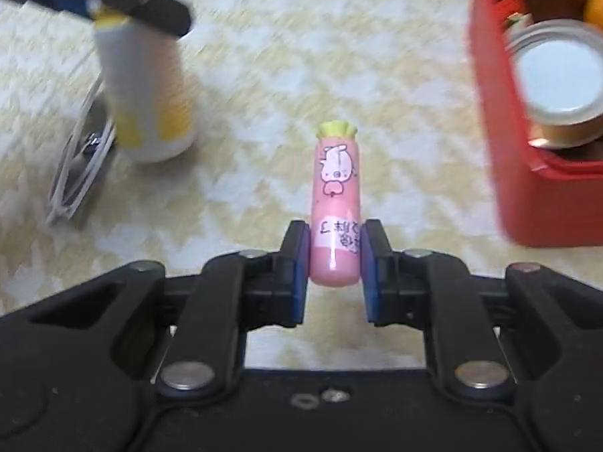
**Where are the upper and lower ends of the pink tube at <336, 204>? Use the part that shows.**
<339, 121> and <334, 286>

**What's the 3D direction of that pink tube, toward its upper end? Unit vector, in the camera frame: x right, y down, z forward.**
(0.06, -0.91, 0.42)

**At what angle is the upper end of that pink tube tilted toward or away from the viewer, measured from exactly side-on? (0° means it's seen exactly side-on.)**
Away by 28 deg.

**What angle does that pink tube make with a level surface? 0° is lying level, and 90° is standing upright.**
6 deg.

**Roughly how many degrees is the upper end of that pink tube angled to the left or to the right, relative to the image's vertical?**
Right by 2 deg.

